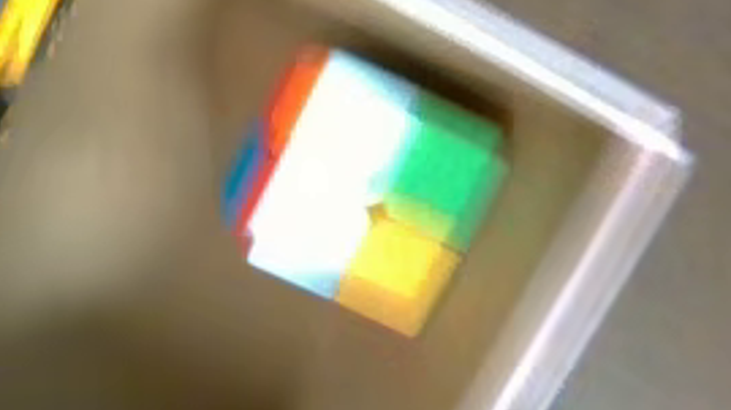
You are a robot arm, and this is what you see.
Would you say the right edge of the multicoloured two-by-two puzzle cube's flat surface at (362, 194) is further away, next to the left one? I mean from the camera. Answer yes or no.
Yes.
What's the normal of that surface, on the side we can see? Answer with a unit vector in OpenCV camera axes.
[0.24, 0.16, -0.96]
